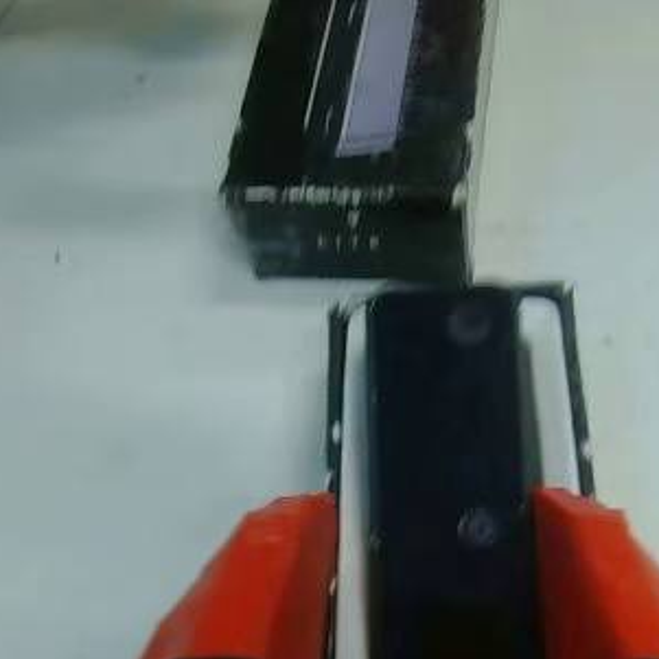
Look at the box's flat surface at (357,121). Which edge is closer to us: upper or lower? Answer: the lower edge
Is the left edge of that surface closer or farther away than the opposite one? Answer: farther away
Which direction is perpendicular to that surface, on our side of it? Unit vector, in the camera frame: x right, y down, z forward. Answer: [-0.22, -0.58, -0.78]
